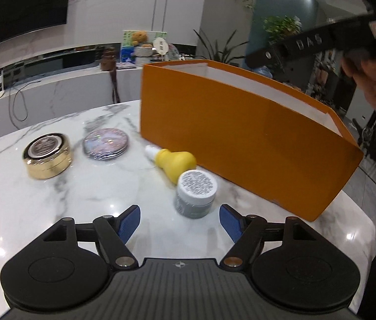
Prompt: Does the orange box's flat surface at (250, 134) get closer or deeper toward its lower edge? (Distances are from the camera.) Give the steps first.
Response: Normal (right, down, forward): (-0.51, 0.46, -0.73)
Result: deeper

